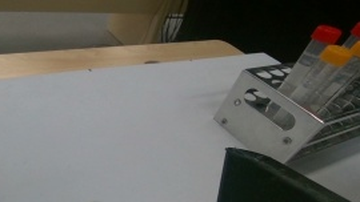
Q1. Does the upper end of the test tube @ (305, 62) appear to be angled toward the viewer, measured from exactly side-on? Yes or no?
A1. Yes.

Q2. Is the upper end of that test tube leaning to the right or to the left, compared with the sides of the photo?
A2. Right.

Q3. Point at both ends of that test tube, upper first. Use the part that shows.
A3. (330, 26) and (283, 93)

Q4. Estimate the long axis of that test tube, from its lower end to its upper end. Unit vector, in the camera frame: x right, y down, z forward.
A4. [0.32, -0.84, -0.44]

